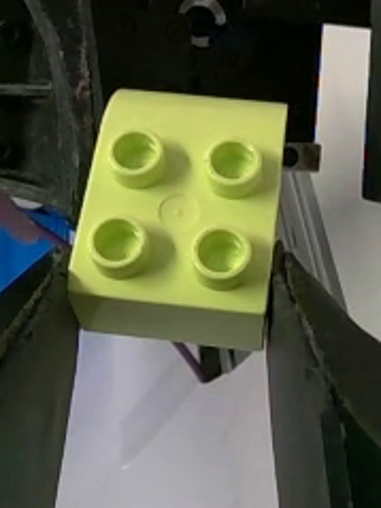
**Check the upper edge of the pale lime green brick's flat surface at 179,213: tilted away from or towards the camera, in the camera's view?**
Away from the camera

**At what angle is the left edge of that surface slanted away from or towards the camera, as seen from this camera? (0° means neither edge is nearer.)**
1° away from the camera

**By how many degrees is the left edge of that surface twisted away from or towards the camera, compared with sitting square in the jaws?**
1° towards the camera

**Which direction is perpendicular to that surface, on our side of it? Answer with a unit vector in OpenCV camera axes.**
[-0.01, -0.35, -0.94]

